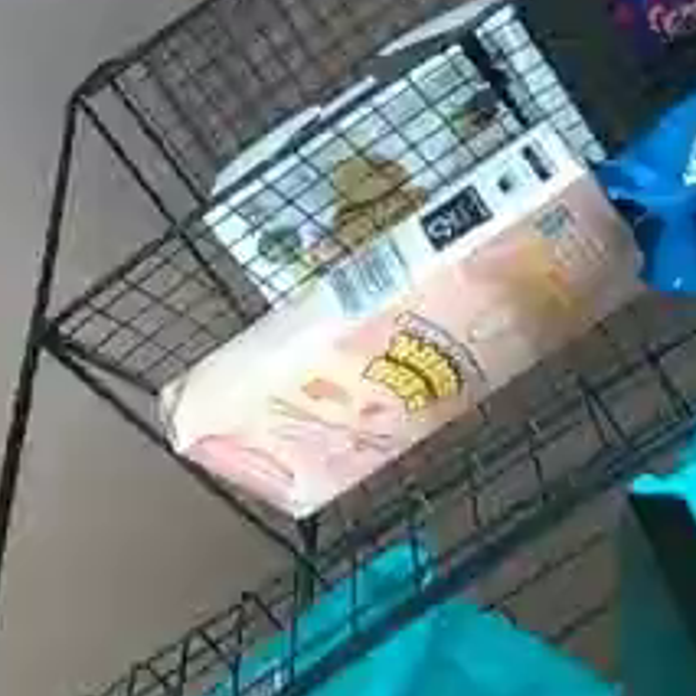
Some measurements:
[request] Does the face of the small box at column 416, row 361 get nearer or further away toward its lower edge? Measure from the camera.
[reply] further away
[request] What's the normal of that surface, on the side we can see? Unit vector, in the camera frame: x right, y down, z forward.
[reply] (0.33, 0.73, -0.60)
